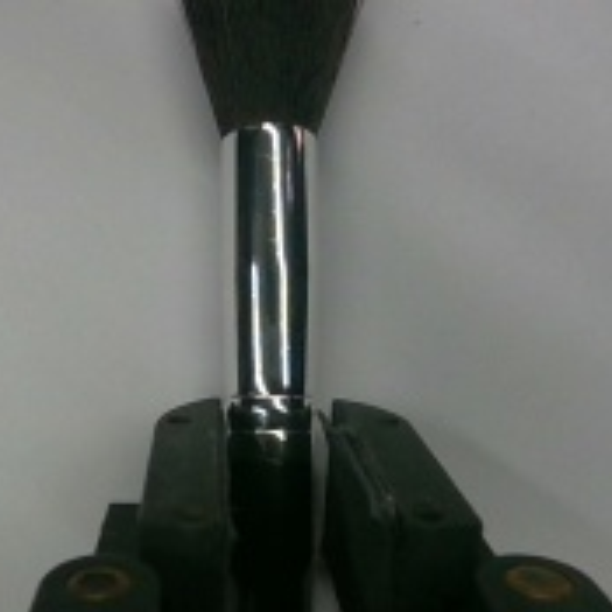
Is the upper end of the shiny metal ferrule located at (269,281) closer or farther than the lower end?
farther

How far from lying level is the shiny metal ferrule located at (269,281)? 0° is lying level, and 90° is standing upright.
2 degrees

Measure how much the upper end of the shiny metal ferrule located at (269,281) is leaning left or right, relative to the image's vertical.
left by 1 degree

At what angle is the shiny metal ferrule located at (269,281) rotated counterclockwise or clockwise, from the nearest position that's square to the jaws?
counterclockwise by 1 degree

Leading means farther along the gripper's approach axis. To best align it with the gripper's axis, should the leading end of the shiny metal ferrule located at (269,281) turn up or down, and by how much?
turn it down by 70 degrees

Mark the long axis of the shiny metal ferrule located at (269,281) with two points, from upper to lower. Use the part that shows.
(266,123) and (272,429)

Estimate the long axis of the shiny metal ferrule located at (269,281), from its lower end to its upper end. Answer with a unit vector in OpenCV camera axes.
[-0.03, -0.98, 0.18]

